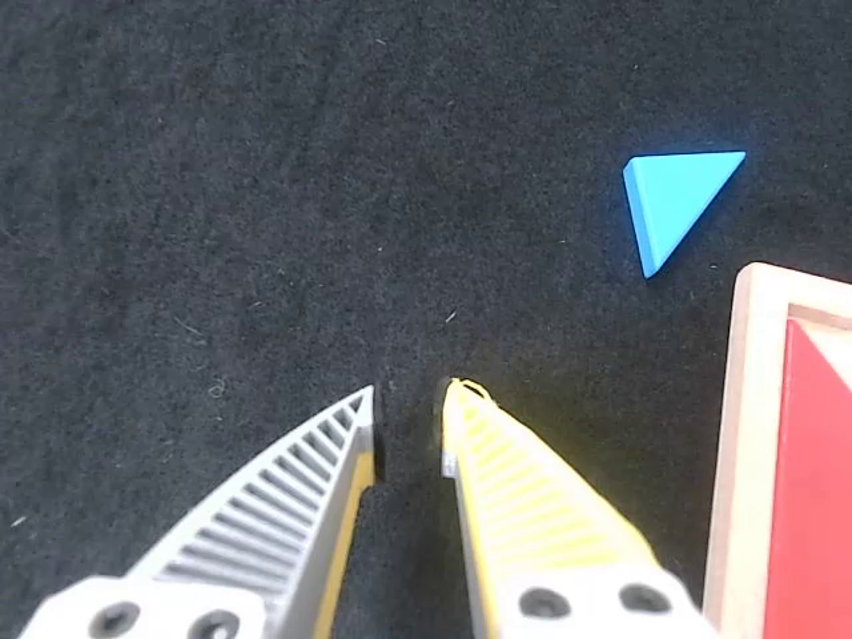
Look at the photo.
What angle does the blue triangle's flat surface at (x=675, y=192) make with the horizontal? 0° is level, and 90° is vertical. 4 degrees
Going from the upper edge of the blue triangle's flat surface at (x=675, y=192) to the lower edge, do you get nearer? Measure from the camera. yes
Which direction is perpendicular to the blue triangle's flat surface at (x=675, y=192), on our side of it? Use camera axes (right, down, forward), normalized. (-0.03, -0.26, -0.97)
